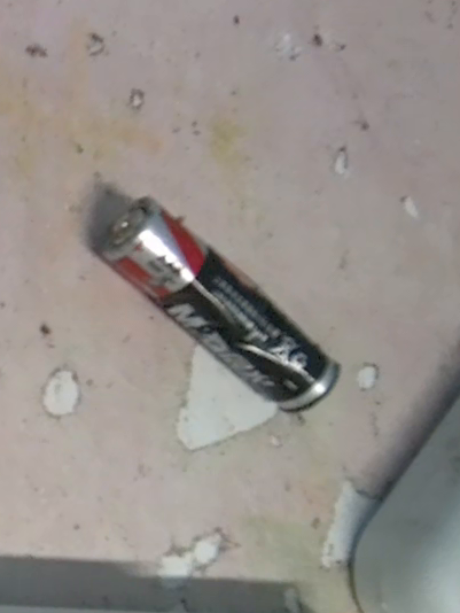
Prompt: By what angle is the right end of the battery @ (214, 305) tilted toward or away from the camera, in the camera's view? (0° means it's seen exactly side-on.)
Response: 31 deg away

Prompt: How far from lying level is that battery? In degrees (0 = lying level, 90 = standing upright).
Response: 1 deg

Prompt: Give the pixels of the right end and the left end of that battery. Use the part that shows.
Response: (318, 400) and (118, 218)

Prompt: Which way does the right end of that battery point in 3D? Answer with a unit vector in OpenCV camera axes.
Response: (0.60, 0.60, 0.52)

